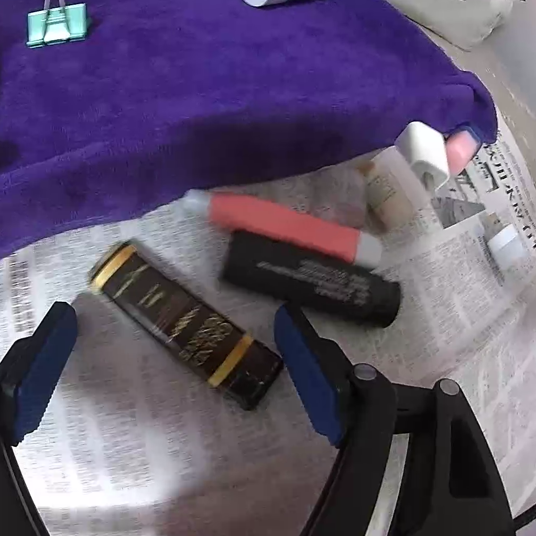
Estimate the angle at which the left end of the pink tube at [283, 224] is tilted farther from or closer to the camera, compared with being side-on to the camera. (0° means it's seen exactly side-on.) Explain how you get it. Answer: Ends: left [182, 197]; right [381, 253]
Axis, right to left (right, down, forward): x=-0.95, y=-0.27, z=-0.14
Result: closer by 10 degrees
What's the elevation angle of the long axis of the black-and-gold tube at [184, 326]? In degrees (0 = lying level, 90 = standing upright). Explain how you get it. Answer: Ends: right [268, 390]; left [103, 257]
Axis, left to right (right, down, forward): x=0.80, y=0.60, z=0.05
Up: x=0.27, y=-0.25, z=-0.93
Result: 1 degree
